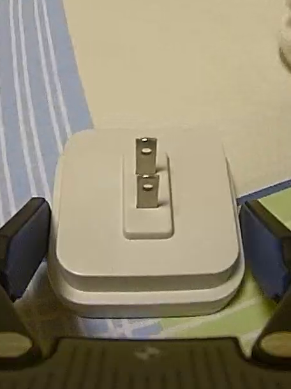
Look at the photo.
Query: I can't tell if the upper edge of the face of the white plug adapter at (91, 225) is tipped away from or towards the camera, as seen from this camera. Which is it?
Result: away from the camera
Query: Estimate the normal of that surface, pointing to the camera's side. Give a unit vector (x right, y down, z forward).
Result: (0.04, -0.51, -0.86)
